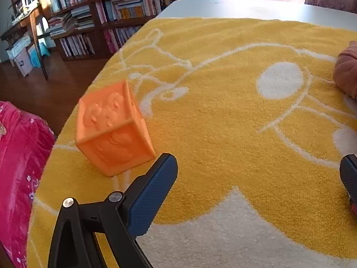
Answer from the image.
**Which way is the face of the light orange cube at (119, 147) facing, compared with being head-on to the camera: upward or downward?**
down

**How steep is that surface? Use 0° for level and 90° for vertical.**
83 deg

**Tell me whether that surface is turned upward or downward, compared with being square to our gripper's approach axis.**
down

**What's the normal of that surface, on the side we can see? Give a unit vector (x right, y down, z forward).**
[0.30, 0.64, -0.71]

